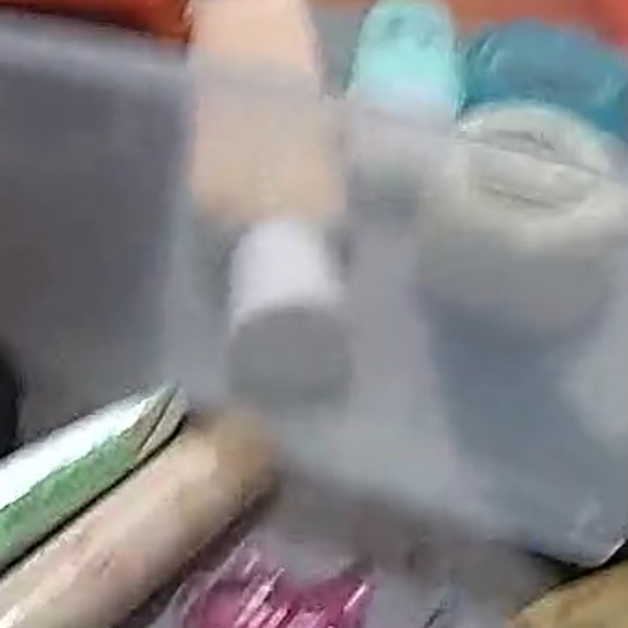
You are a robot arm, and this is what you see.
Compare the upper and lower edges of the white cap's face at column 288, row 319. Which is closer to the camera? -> The upper edge
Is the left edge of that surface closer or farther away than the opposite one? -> Farther away
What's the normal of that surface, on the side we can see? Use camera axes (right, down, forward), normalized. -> (-0.34, 0.66, -0.67)
